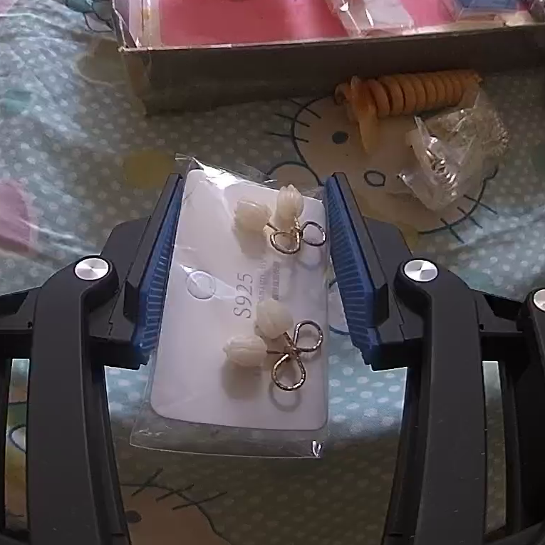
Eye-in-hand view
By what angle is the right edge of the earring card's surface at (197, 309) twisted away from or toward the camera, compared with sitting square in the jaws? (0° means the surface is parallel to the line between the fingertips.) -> away by 2 deg
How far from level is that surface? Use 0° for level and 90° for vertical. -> 4 deg
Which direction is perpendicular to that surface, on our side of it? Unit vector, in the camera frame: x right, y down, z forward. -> x=0.10, y=-0.14, z=-0.99
